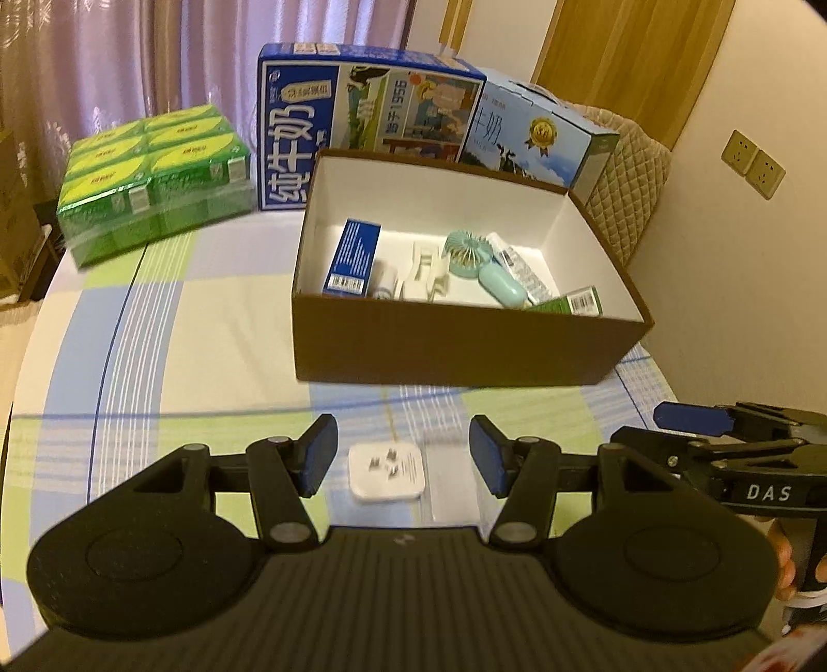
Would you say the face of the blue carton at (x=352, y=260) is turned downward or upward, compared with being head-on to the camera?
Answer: Up.
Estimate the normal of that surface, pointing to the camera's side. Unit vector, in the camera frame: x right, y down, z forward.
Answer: (0.19, -0.61, -0.77)
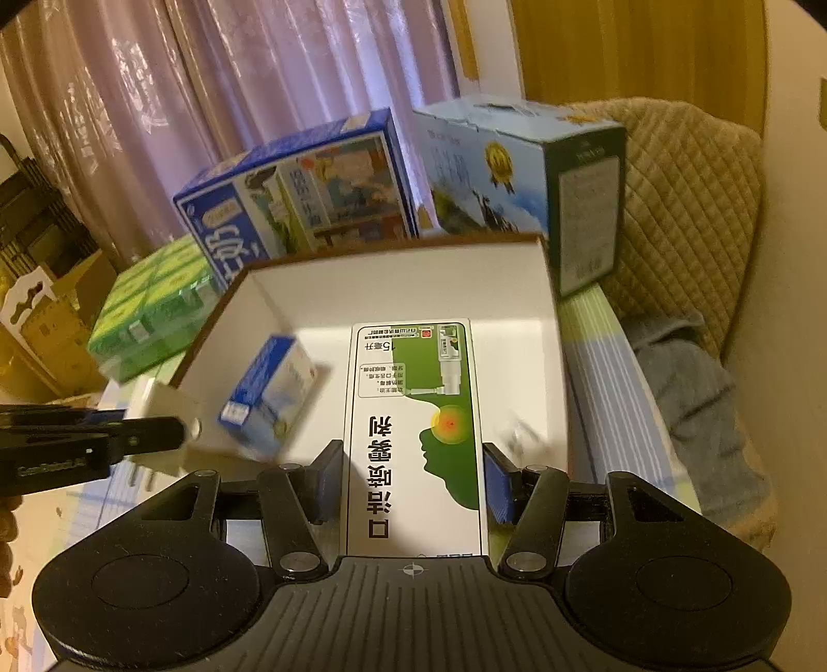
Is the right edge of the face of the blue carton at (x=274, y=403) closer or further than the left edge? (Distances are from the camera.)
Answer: Further.
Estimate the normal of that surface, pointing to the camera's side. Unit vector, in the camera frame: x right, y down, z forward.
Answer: (0.92, 0.06, -0.39)
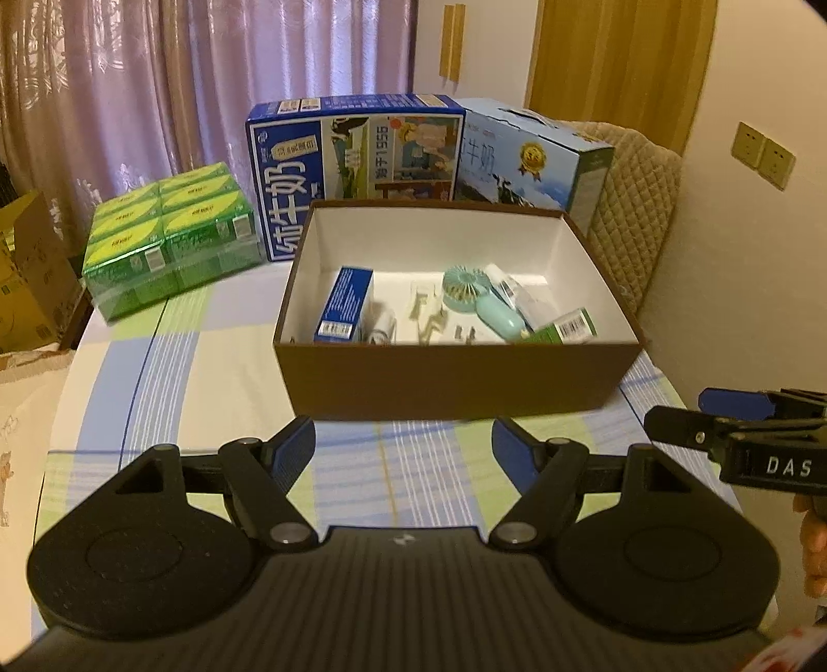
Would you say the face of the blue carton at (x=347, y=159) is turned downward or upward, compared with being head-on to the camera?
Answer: Down.
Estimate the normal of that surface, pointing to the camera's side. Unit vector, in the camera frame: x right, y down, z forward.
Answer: (0.22, 0.73, -0.64)
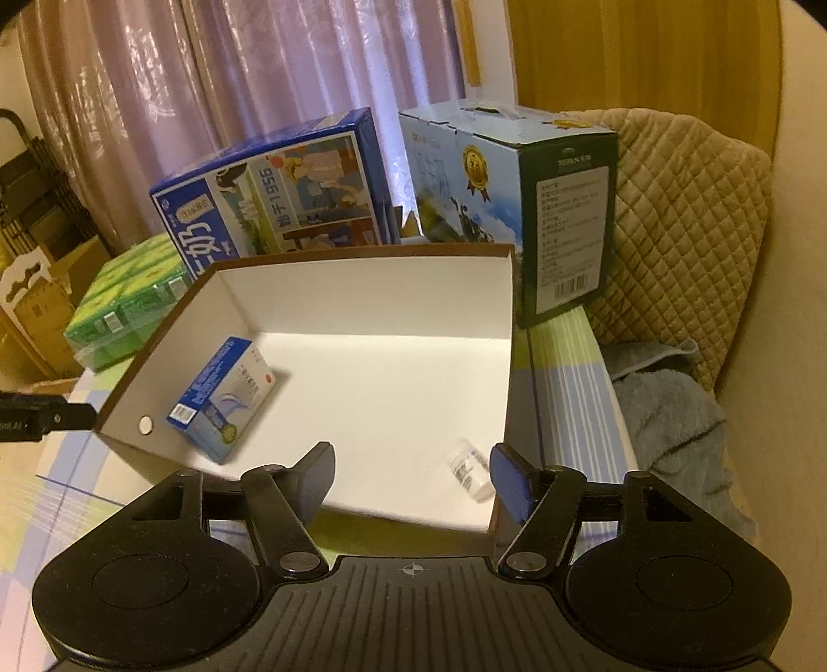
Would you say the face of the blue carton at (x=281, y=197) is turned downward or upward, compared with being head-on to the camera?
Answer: Down.
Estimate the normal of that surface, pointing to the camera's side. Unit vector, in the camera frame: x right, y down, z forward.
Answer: (-0.05, 0.70, -0.71)
